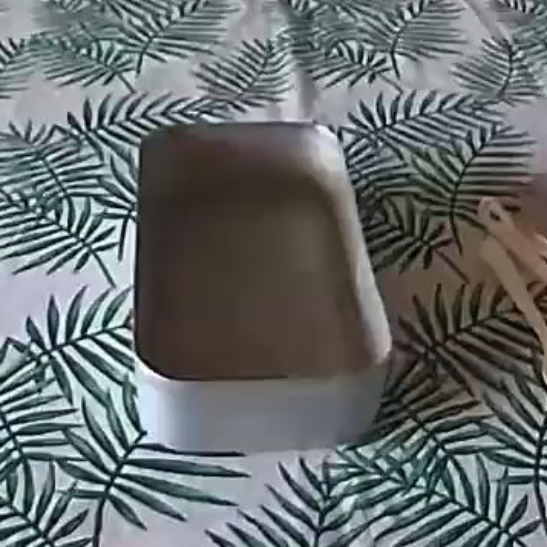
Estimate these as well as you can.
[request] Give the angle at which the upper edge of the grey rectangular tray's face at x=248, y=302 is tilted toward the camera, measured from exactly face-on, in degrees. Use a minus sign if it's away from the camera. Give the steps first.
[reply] Normal (right, down, forward): x=0.04, y=-0.73, z=-0.68
Result: -45
